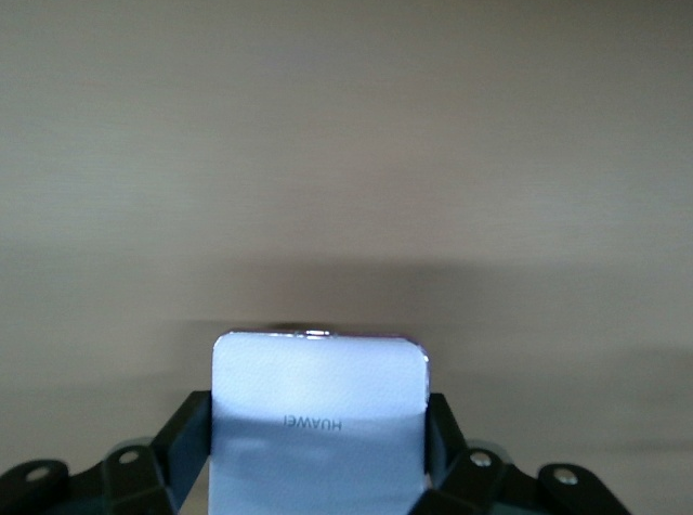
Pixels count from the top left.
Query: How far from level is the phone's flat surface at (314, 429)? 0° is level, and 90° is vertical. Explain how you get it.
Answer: Normal (right, down, forward): (-0.09, -0.06, -0.99)
Up: (0.11, 0.05, -0.99)
Result: 13°
